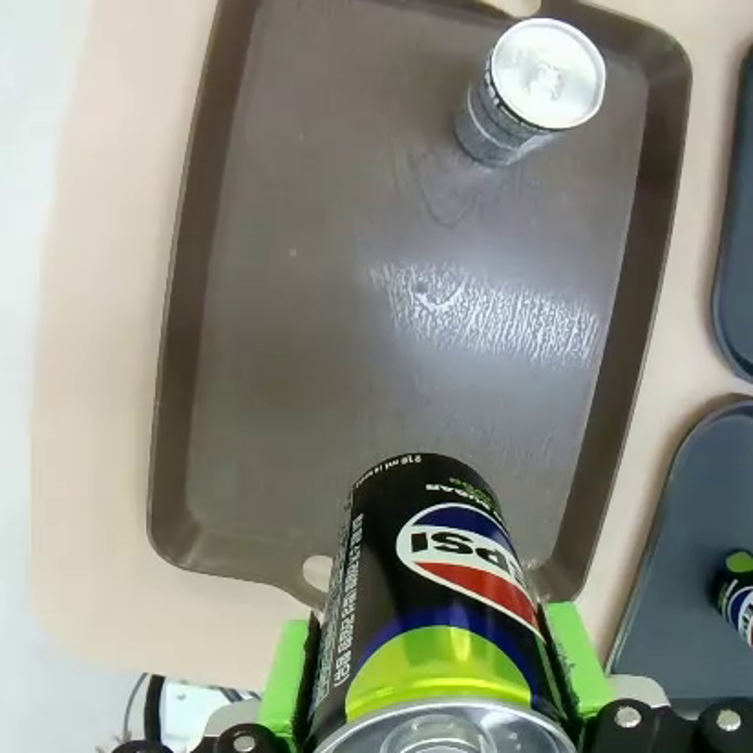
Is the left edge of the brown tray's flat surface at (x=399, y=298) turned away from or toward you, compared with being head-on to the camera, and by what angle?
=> Toward by 4°.
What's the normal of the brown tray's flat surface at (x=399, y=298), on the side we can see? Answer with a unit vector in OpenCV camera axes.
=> [0.04, 0.18, -0.98]
